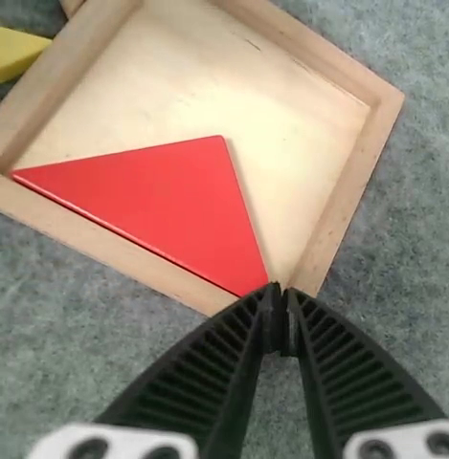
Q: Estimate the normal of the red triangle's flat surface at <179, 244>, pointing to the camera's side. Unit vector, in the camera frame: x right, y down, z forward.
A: x=0.13, y=-0.11, z=-0.98
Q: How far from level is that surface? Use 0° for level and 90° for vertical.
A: 5 degrees
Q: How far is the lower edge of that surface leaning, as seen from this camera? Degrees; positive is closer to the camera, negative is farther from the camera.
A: 5
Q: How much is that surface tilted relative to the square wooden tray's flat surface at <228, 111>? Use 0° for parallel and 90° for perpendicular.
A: 5 degrees
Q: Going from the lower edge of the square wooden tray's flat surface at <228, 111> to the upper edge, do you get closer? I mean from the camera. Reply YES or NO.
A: NO
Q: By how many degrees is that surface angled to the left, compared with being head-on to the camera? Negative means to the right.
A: -10
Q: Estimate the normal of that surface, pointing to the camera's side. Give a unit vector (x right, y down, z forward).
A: x=0.13, y=-0.20, z=-0.97
